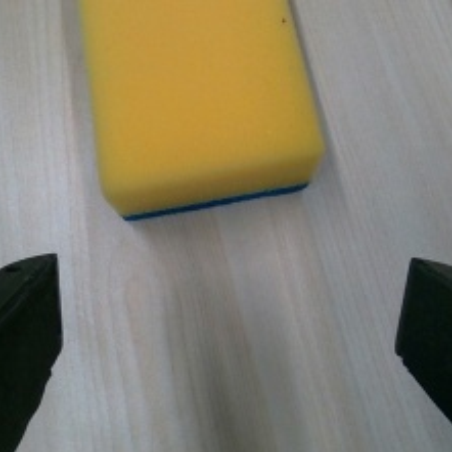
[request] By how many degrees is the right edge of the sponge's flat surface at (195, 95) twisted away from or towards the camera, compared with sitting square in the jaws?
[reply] towards the camera by 4 deg
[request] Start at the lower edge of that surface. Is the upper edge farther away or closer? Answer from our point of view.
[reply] farther away
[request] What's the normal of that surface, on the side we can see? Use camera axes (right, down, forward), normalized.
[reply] [0.03, -0.22, -0.98]
